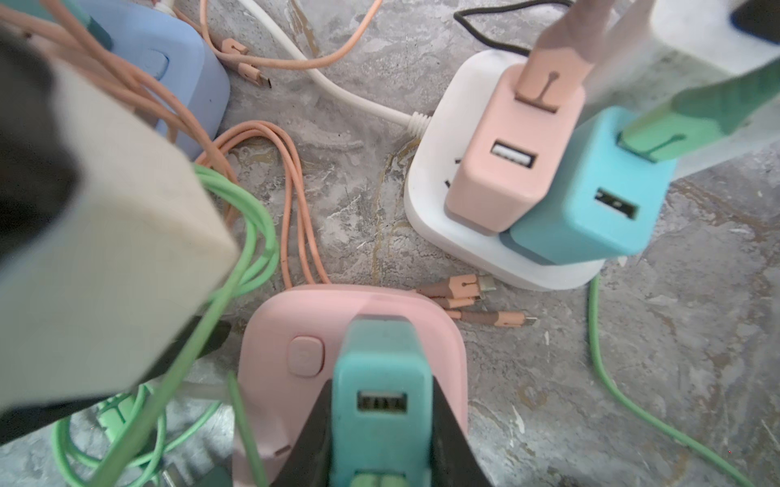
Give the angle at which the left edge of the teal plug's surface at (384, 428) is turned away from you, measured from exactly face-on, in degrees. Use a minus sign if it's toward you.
0
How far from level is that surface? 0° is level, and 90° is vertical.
5°.
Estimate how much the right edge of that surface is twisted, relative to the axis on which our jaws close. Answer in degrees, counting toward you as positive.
2
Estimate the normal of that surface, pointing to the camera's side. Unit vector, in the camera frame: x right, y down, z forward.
[0.03, -0.05, -1.00]
